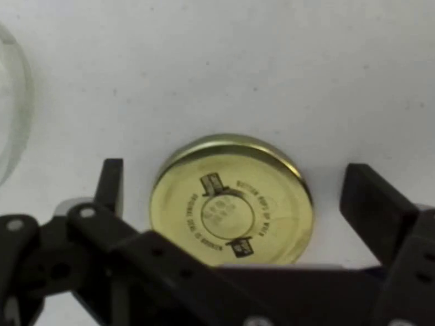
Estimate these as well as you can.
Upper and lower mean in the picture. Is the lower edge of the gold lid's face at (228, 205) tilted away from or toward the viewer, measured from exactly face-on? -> away from the viewer
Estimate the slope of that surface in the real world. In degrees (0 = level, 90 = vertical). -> 1 degree
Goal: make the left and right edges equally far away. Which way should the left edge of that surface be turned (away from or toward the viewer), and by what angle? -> 0 degrees
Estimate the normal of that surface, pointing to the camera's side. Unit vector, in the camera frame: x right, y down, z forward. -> x=-0.02, y=0.39, z=-0.92
